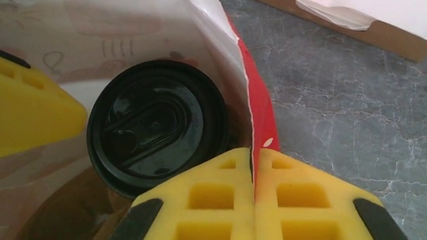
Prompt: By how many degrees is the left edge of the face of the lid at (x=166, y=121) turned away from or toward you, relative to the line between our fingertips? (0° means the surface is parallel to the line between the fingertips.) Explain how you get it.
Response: Normal (right, down, forward): x=-0.17, y=-0.11, z=-0.98
Line between the fingertips: x=0.99, y=0.01, z=-0.13
Result: Away by 2°

